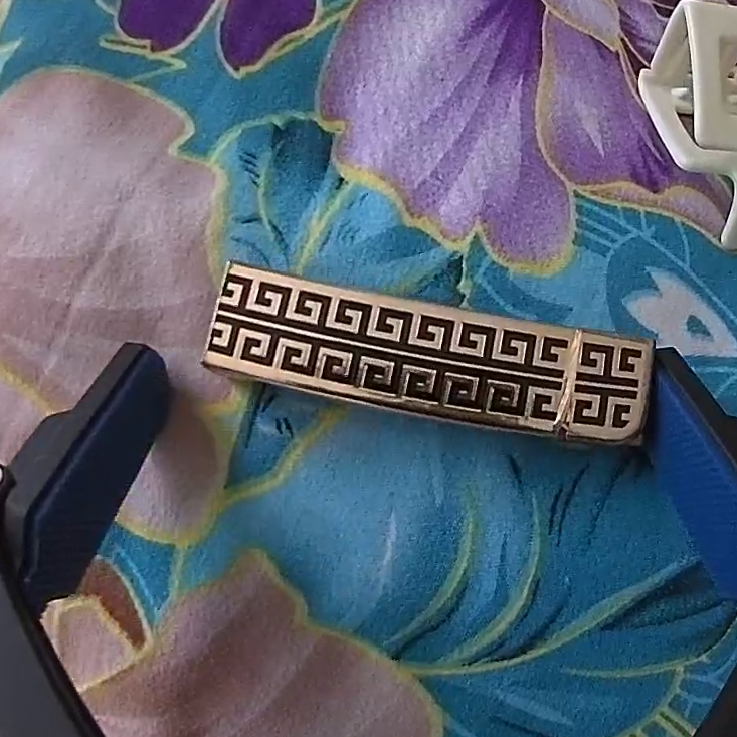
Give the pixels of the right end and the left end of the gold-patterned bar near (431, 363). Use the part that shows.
(653, 397) and (211, 314)

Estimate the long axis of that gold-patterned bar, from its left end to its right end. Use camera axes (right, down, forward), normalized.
[0.98, 0.21, -0.05]

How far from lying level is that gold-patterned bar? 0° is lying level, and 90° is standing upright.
1°

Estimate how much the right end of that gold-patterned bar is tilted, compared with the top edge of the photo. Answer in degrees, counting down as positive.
11

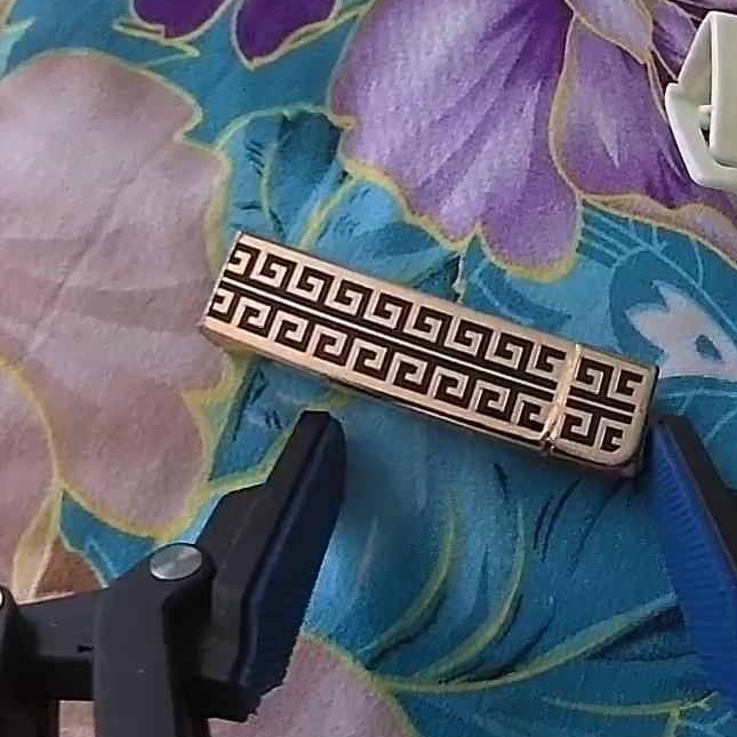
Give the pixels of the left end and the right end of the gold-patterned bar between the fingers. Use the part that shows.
(216, 277) and (650, 429)

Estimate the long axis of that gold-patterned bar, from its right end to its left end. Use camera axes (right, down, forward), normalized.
[-0.93, -0.34, 0.16]

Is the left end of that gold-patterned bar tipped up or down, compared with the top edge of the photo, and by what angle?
19° up

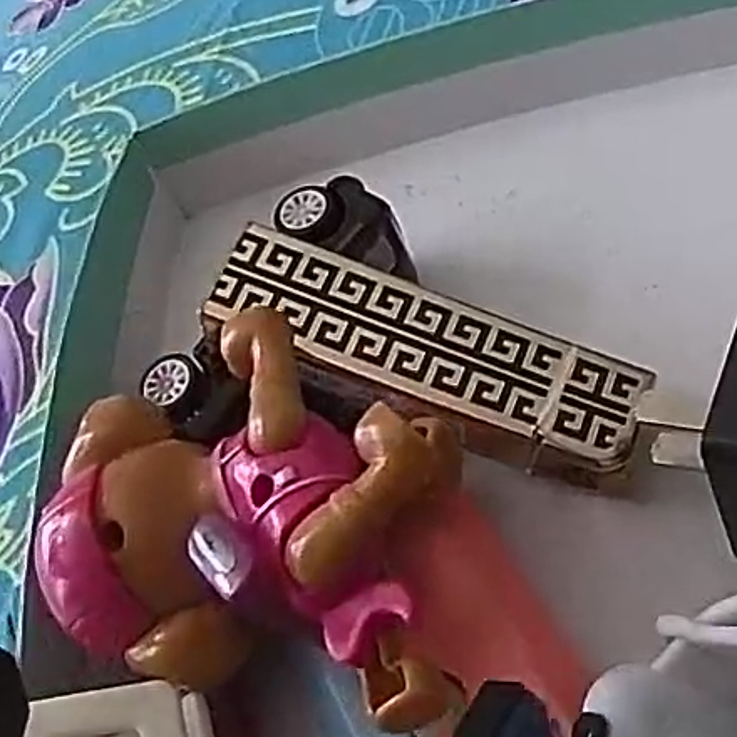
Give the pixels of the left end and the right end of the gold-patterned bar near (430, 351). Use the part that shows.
(228, 251) and (636, 448)

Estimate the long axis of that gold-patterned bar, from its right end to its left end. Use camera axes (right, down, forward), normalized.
[-0.89, -0.42, 0.19]

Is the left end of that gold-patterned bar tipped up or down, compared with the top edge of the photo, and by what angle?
26° up

